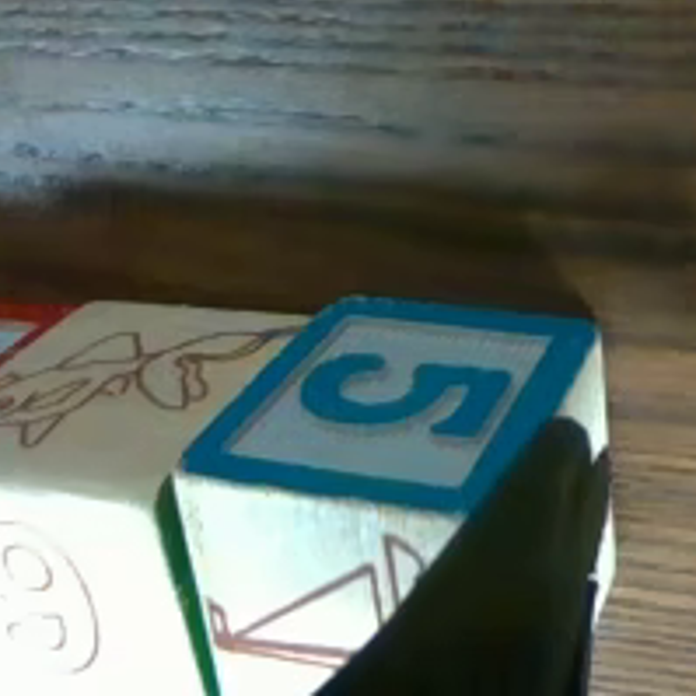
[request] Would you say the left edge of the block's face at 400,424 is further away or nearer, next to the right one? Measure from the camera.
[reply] further away
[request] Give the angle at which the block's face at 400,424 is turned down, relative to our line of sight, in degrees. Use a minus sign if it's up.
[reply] -53
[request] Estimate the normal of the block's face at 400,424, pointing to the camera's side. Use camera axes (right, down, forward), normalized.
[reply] (-0.18, -0.82, -0.54)
